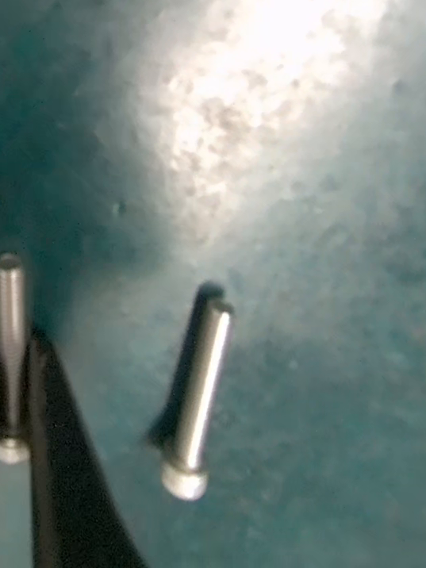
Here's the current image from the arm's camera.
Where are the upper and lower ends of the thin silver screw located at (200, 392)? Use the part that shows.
(221, 299) and (176, 496)
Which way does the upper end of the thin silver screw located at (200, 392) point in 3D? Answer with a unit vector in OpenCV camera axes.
x=0.24, y=-0.83, z=-0.50
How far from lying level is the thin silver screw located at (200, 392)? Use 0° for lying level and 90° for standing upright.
5 deg
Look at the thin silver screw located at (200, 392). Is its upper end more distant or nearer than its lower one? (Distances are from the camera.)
Nearer
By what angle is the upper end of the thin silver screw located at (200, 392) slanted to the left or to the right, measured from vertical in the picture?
13 deg right
